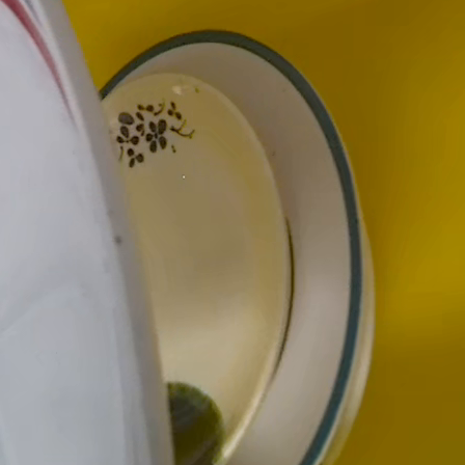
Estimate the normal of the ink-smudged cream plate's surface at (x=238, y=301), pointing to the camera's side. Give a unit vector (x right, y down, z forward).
[-0.66, -0.16, -0.73]
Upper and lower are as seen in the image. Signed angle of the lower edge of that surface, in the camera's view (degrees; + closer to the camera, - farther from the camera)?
7
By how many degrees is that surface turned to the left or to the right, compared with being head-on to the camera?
To the left by 41°
